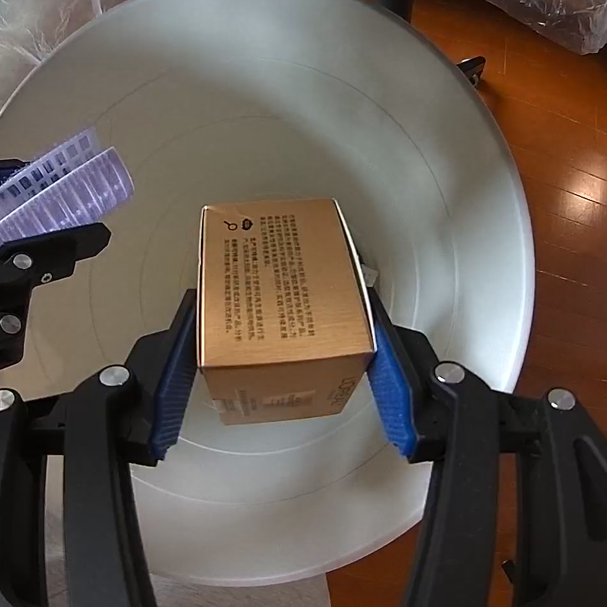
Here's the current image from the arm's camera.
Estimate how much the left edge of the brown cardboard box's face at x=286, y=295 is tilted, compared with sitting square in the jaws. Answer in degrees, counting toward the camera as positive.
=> 0
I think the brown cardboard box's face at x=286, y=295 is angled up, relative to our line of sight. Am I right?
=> yes
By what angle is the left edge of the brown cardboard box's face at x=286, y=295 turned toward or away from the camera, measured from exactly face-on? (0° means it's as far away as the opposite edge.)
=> 1 degree toward
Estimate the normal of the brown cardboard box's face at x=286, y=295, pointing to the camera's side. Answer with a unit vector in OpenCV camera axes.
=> [0.05, -0.50, -0.87]
